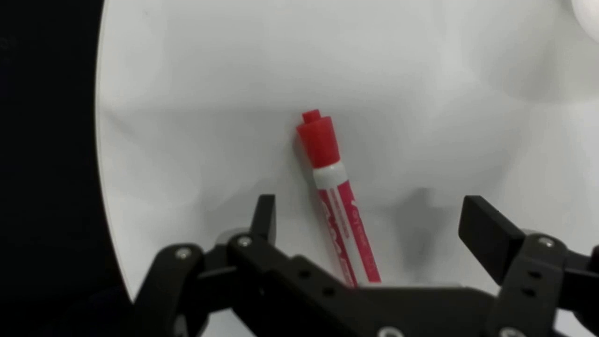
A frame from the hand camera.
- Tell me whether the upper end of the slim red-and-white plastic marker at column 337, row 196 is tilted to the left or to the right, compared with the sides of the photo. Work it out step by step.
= Ends: upper column 310, row 111; lower column 365, row 286
Result: left
